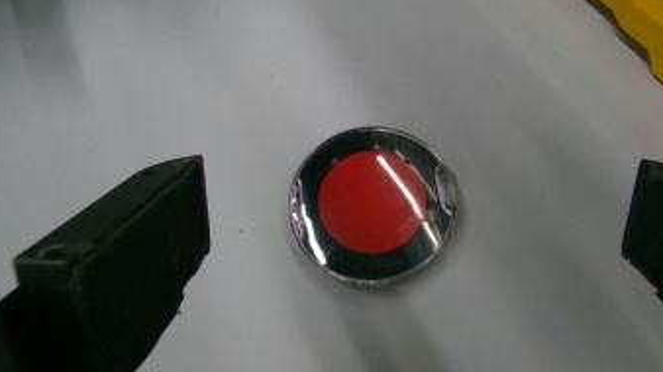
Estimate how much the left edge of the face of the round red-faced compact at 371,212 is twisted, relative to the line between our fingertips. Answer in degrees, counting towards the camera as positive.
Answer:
-2
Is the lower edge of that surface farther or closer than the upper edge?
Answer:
Closer.
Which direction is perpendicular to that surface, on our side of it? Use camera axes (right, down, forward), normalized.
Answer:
(-0.11, -0.35, -0.93)
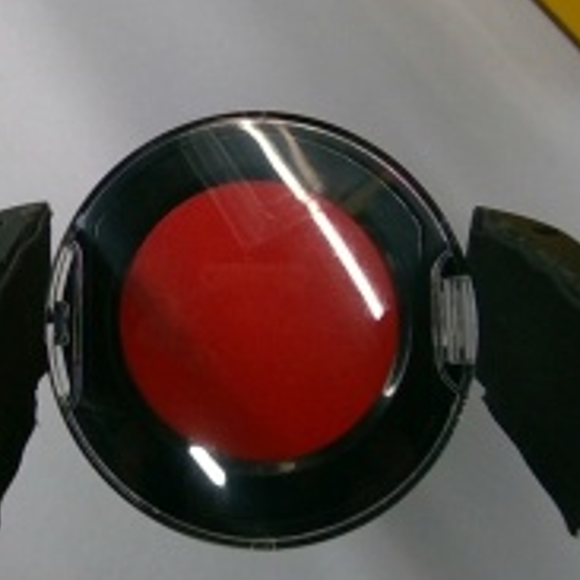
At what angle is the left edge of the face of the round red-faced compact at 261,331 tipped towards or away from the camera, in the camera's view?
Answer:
4 degrees towards.
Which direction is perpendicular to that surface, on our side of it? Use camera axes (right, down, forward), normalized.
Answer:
(0.11, -0.03, -0.99)
